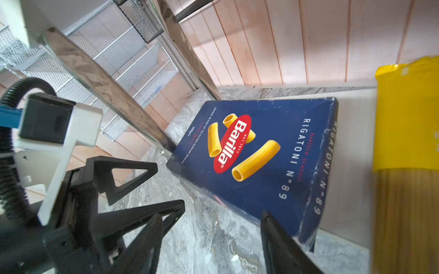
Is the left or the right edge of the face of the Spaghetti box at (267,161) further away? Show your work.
Normal (right, down, forward): (-0.46, -0.58, -0.67)
Result: Left

